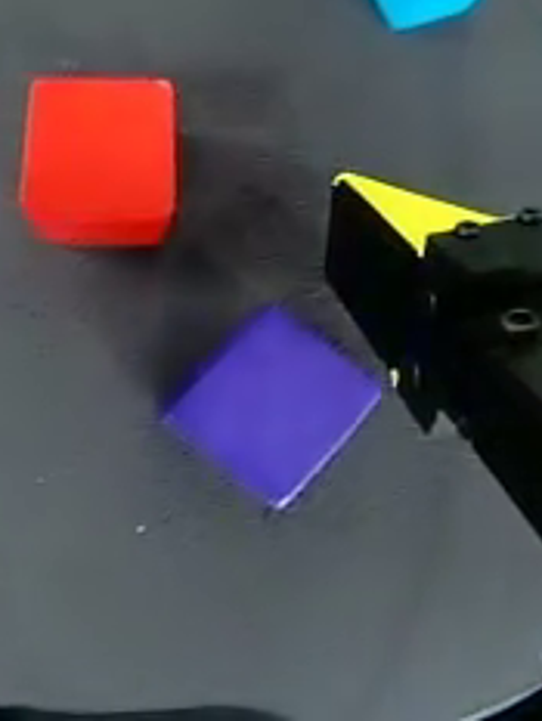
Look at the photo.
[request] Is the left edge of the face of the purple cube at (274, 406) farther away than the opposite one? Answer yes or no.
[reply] No
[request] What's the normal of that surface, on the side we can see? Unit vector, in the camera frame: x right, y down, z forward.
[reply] x=0.19, y=-0.02, z=-0.98
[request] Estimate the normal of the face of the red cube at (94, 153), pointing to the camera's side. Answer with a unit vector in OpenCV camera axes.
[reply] x=0.19, y=-0.01, z=-0.98
